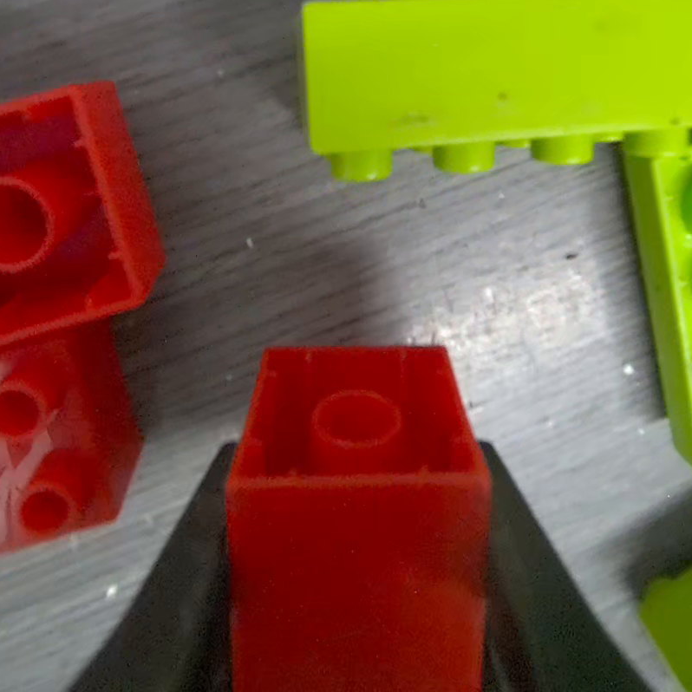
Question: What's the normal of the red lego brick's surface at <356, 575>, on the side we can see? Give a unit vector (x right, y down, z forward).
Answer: x=0.03, y=0.45, z=-0.89

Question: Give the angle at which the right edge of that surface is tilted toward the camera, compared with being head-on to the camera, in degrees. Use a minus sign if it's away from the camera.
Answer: -3

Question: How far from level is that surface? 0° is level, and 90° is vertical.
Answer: 6 degrees

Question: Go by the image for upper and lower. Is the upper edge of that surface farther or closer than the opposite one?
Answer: closer

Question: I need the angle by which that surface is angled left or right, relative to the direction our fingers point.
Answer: right by 1 degree

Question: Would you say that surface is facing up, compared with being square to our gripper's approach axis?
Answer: yep

